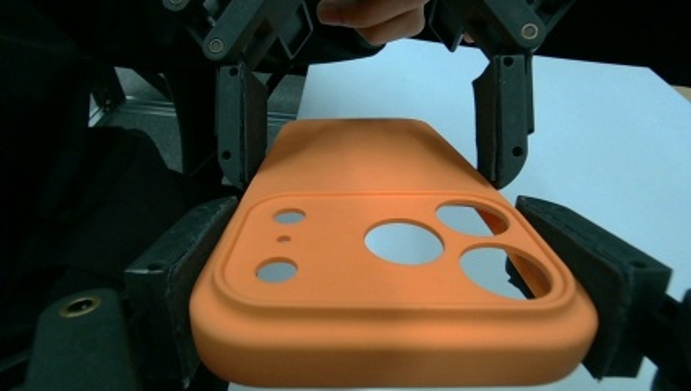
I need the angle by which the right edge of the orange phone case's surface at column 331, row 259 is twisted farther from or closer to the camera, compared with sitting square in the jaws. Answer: 0°
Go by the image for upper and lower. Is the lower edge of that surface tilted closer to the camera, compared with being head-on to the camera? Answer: yes
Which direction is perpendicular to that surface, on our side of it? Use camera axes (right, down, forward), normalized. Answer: [0.01, -0.87, -0.50]
